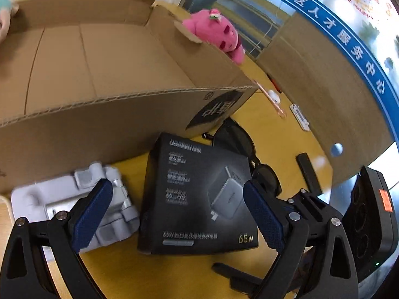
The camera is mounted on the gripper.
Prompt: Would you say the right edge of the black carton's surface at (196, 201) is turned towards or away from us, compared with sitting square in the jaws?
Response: away

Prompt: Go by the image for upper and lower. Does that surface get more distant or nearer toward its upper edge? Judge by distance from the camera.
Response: more distant

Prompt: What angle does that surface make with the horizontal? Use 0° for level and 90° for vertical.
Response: 1 degree

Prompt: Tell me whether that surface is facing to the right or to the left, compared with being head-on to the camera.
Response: right

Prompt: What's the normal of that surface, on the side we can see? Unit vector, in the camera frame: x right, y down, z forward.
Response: x=0.50, y=-0.47, z=-0.72

